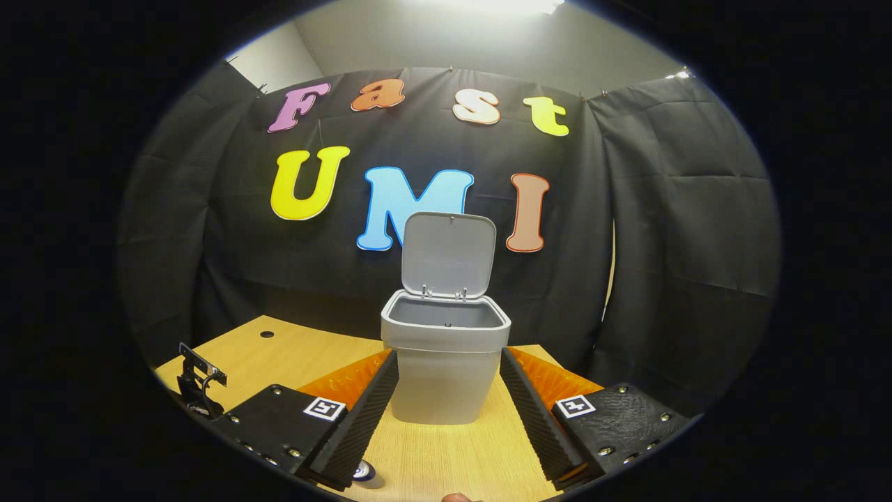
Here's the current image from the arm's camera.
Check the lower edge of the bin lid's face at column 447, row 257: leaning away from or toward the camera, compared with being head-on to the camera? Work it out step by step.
Normal (right, down, forward): (0.07, 0.20, -0.98)
Result: Away
